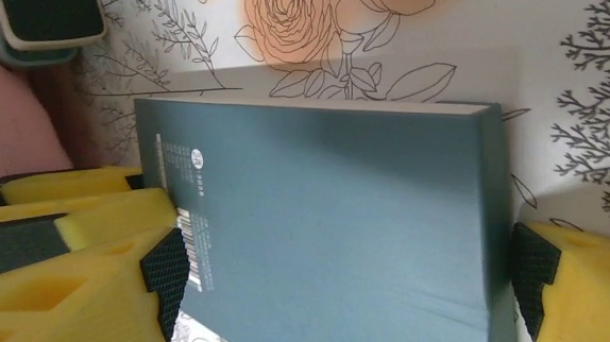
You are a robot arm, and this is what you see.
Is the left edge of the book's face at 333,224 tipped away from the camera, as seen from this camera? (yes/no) yes
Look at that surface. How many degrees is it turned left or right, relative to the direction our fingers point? 40° left
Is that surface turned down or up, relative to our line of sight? down
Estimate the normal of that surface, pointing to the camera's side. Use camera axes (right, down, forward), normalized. x=-0.69, y=0.29, z=-0.67
